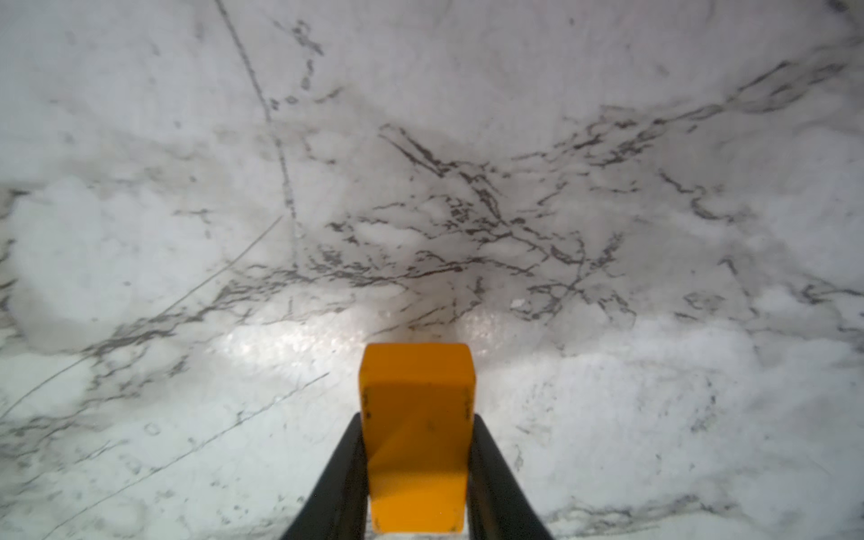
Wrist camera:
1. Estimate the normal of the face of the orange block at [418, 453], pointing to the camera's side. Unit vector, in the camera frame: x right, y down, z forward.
(0.02, 0.37, -0.93)
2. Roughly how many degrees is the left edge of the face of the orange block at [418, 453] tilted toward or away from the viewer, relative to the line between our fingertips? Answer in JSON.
{"direction": "away", "degrees": 2}
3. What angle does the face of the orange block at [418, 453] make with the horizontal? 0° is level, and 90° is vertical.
2 degrees.
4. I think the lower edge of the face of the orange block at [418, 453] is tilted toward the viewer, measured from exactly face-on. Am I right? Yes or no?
No.
